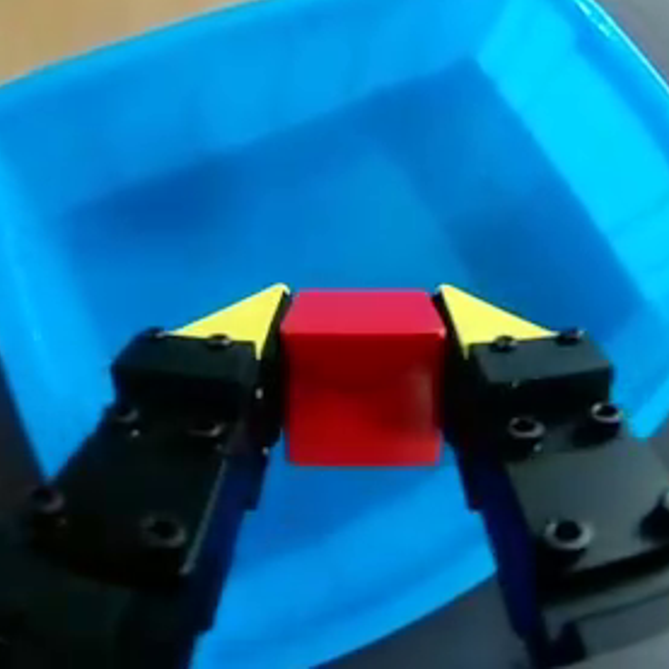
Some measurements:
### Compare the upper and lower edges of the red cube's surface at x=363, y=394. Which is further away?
Lower.

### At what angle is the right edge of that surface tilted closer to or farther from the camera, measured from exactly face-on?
Closer by 1 deg.

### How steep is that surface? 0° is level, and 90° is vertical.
26 deg.

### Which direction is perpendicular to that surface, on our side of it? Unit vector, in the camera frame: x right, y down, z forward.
(-0.06, 0.26, -0.96)

